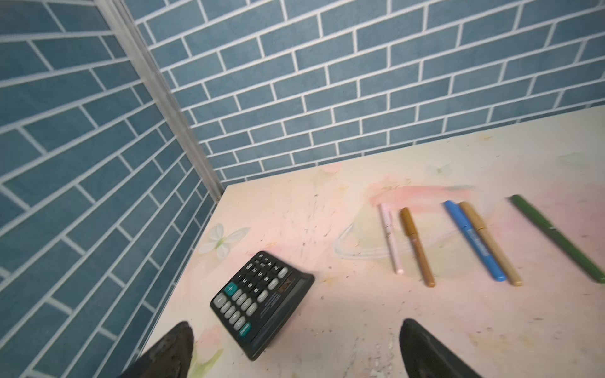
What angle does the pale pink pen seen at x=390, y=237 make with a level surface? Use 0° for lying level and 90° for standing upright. 3 deg
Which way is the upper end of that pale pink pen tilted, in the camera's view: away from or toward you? away
